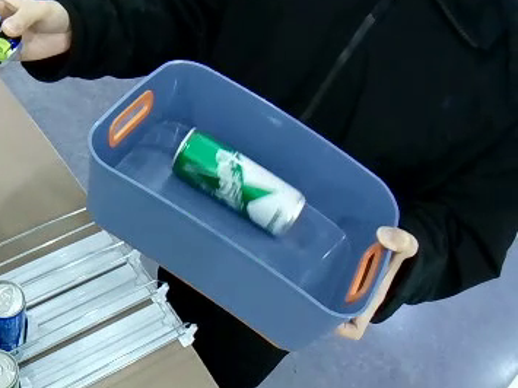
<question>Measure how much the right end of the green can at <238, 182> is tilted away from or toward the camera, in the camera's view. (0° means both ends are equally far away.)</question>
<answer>4° toward the camera.</answer>
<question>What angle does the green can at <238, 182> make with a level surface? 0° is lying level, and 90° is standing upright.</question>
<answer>0°.</answer>
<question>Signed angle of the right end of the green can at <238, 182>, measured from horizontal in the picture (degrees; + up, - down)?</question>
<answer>-33</answer>
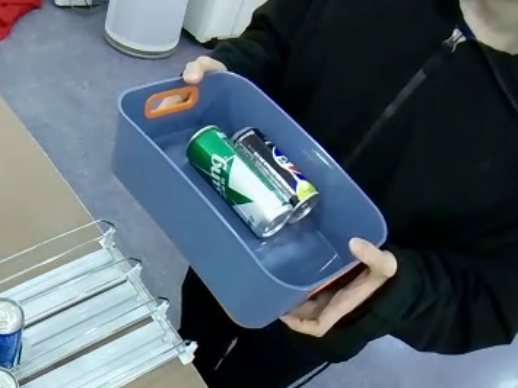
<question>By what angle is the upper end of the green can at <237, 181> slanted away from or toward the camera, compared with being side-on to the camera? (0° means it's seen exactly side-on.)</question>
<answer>19° away from the camera.</answer>
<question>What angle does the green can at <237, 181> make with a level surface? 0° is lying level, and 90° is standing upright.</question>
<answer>3°.</answer>
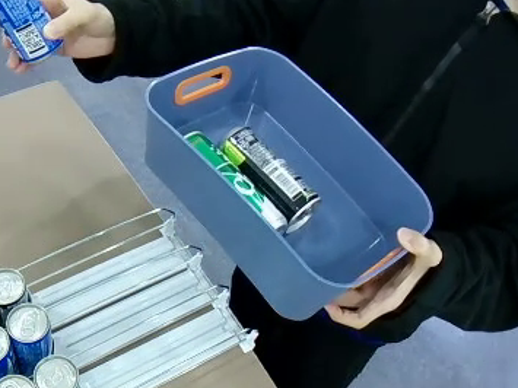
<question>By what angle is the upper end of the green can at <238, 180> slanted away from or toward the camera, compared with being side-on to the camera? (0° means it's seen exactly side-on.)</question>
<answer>17° away from the camera.</answer>
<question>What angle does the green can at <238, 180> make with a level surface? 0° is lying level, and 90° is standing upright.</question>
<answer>4°.</answer>
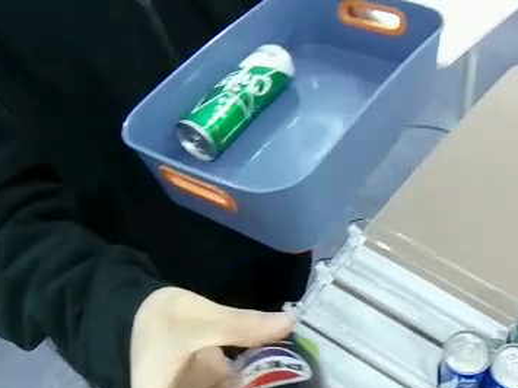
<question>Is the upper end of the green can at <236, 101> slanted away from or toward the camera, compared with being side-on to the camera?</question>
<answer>Away from the camera.</answer>
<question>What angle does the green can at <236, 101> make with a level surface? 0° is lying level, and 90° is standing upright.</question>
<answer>3°.</answer>
